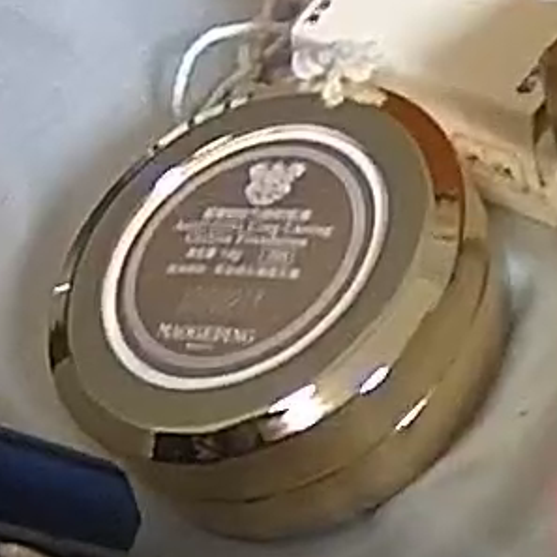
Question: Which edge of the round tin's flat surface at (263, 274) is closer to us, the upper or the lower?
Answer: the lower edge

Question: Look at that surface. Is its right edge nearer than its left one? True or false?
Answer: true

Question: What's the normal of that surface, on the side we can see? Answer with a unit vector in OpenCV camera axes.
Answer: x=-0.40, y=-0.58, z=-0.71

